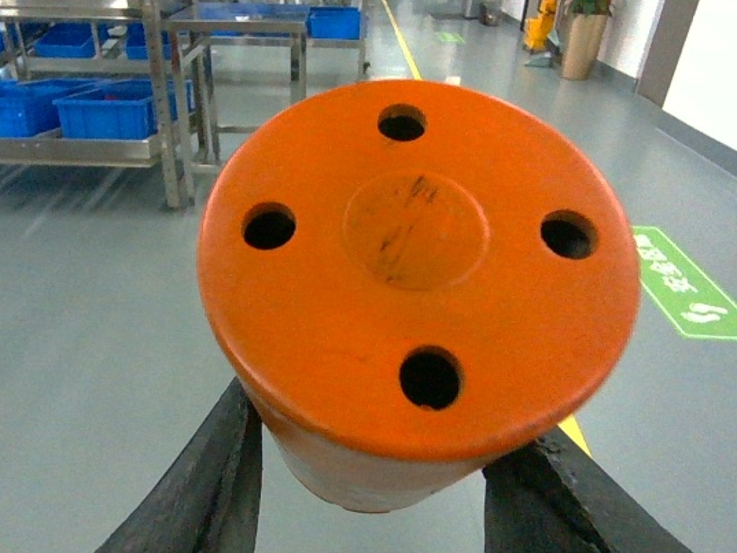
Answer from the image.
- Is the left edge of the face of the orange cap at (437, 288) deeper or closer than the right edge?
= Closer
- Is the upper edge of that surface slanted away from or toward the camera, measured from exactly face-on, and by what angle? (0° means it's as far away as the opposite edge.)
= 1 degree toward the camera
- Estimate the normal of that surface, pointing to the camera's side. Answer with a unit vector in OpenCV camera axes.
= (0.08, 0.00, -1.00)
